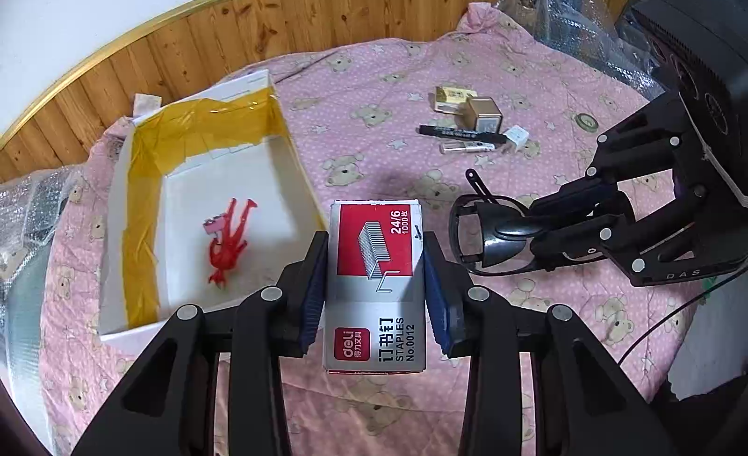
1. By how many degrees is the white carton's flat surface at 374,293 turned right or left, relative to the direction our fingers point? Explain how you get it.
Normal (right, down, forward): x=0.00, y=-0.28, z=-0.96
Fingers: x=-0.01, y=-0.47, z=0.88
Result: 1° left
